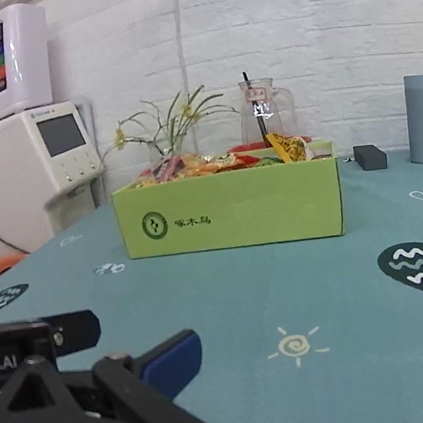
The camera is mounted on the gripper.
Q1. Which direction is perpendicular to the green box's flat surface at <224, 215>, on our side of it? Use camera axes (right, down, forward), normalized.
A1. x=-0.28, y=0.32, z=-0.90

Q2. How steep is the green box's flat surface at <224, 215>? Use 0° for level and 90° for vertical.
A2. 90°

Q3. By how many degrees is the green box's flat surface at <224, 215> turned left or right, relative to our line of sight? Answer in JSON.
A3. {"direction": "left", "degrees": 15}

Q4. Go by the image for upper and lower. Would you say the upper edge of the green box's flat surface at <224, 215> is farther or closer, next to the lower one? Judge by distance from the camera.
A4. closer

